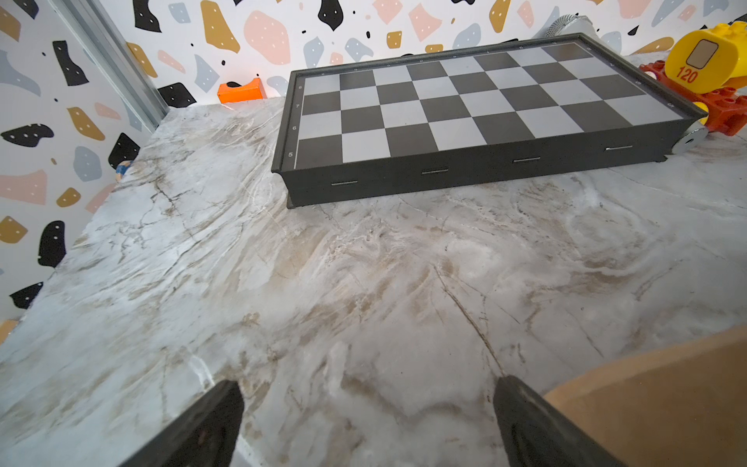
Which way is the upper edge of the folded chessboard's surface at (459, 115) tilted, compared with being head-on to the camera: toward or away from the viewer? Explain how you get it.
Normal (right, down, forward): x=-0.05, y=-0.62, z=-0.79
Result: away from the viewer
